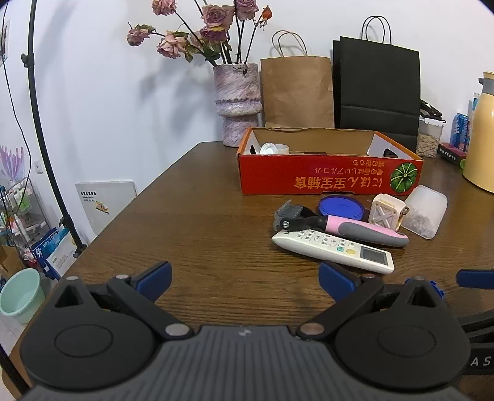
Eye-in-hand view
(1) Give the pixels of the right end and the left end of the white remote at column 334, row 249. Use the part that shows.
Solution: column 395, row 264 and column 273, row 233
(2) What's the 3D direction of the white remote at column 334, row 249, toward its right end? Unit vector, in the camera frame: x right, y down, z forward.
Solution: [0.91, 0.21, -0.36]
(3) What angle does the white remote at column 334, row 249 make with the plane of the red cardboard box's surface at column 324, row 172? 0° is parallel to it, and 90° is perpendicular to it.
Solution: 20°
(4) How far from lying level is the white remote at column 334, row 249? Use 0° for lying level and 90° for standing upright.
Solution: 4°
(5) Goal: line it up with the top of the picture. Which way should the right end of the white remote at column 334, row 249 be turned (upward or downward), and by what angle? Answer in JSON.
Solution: {"turn": "up", "degrees": 14}
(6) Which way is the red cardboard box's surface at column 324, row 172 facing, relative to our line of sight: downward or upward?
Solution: Down
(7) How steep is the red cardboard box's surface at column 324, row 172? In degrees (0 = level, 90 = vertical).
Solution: 87°
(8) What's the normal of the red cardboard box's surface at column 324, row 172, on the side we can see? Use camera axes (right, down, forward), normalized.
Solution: [-0.09, 0.53, -0.85]
